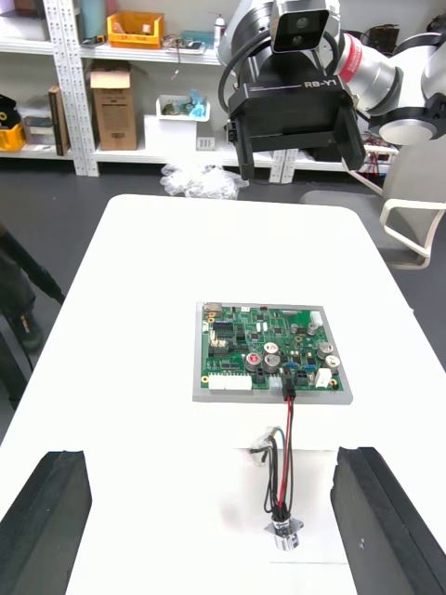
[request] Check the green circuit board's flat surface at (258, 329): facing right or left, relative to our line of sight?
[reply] Right.
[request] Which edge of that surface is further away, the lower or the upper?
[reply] The upper edge.
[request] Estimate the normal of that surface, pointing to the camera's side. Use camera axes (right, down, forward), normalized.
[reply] (0.07, -0.75, -0.66)
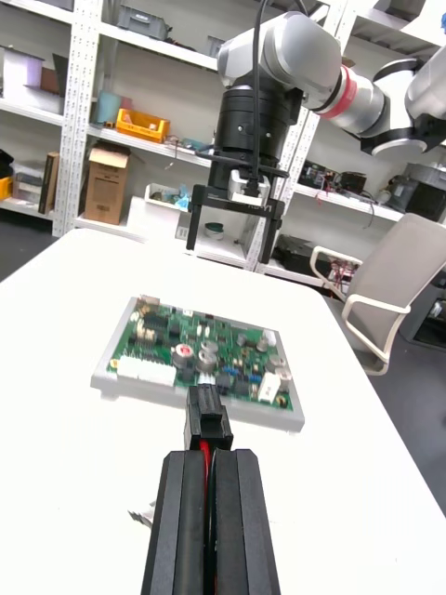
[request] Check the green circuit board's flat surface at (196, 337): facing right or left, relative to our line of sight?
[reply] Right.
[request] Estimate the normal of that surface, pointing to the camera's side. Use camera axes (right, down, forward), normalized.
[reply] (0.28, -0.87, -0.41)
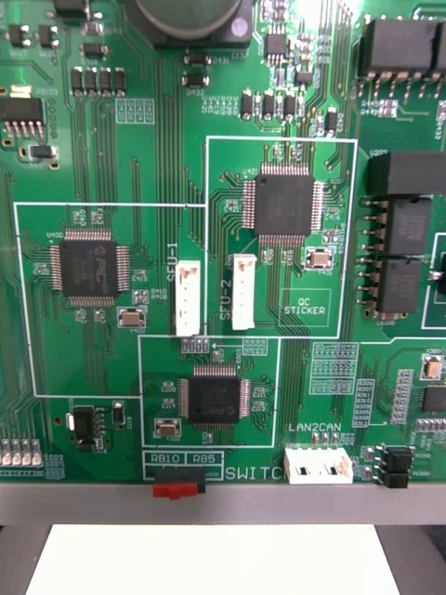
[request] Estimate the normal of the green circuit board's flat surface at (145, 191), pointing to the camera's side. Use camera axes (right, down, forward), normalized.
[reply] (0.03, 0.23, -0.97)
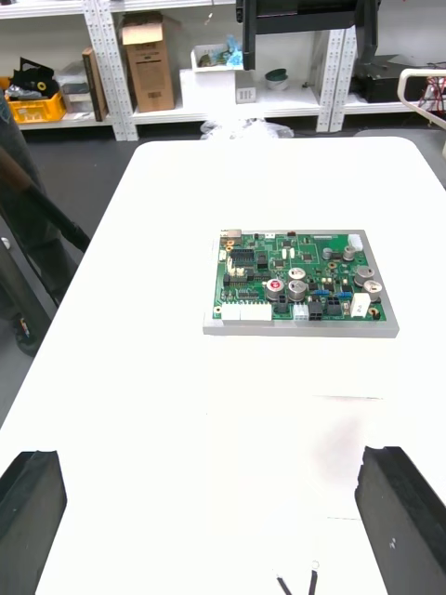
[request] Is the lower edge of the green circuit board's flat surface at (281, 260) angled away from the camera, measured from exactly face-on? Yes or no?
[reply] No.
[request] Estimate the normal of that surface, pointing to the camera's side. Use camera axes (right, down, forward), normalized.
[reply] (-0.05, -0.69, -0.72)
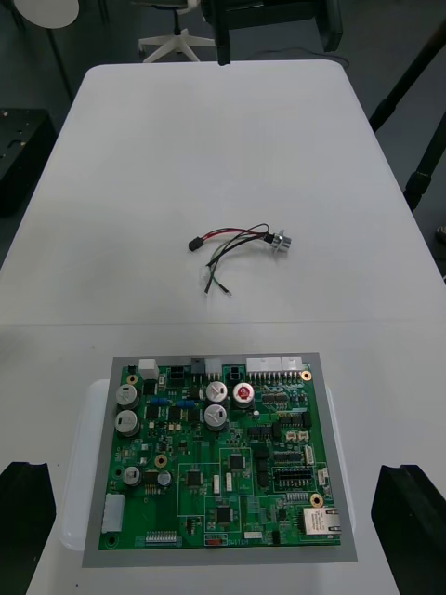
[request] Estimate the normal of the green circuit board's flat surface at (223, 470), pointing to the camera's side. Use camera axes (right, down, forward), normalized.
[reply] (-0.01, -0.54, -0.84)
